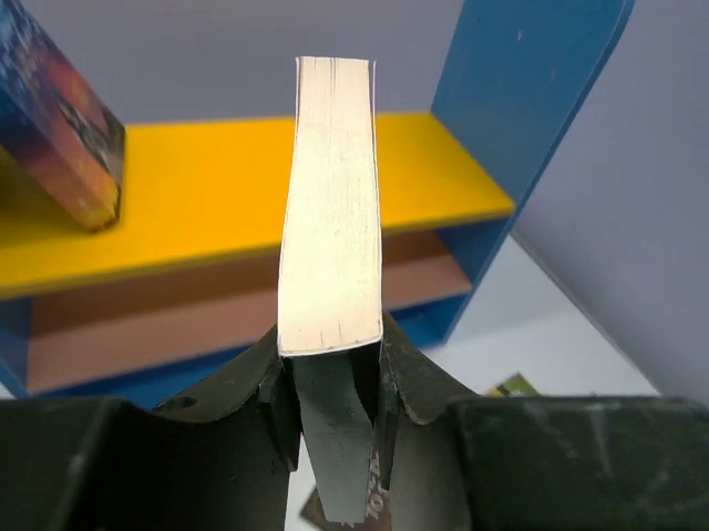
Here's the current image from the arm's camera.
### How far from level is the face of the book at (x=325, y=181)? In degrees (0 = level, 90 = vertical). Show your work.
Normal (right, down, forward): [0.01, -0.47, -0.88]
Up: [0.17, -0.66, -0.73]
Result: 17 degrees

